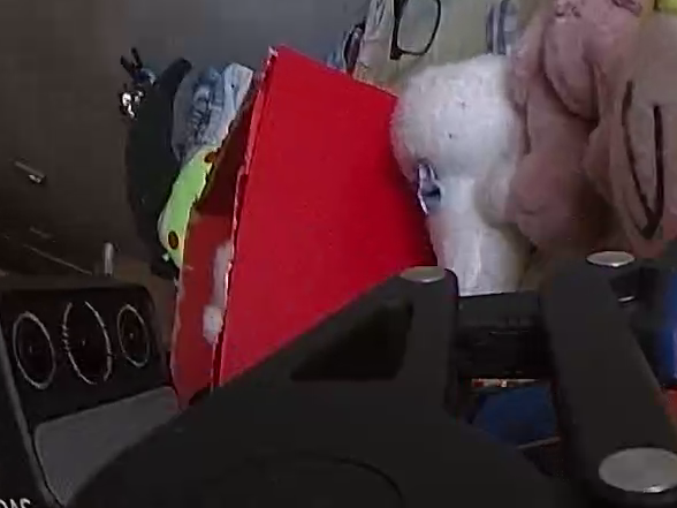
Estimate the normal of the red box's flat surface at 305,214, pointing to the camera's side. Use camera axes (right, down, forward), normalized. x=0.31, y=-0.23, z=-0.92
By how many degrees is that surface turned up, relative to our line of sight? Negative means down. 16
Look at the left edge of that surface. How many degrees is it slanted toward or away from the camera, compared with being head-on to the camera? toward the camera by 17 deg
